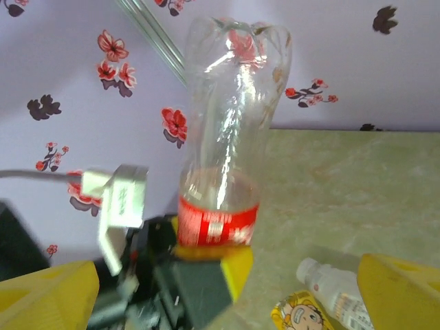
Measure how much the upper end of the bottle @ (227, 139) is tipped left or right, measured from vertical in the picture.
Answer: 9° right
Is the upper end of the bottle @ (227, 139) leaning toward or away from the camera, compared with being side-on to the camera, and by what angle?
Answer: 11° toward
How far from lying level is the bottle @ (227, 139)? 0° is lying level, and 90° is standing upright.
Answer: 40°
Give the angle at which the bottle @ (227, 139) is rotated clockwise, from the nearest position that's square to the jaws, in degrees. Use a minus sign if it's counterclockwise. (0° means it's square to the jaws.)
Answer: 10
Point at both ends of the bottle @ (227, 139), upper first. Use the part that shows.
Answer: (246, 21) and (210, 249)
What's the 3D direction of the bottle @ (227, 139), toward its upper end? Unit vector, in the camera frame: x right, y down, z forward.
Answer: (0.15, -0.96, -0.25)
